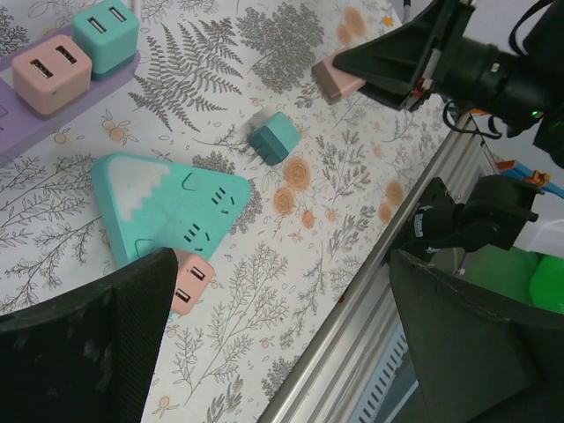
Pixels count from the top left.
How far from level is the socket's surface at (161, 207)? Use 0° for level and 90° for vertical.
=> 11°
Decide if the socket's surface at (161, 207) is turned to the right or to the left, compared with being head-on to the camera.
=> To the right
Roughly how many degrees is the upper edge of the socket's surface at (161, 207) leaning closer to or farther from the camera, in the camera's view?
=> 3° farther from the camera
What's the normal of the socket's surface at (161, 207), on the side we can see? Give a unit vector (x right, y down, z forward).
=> [0.70, -0.04, -0.71]
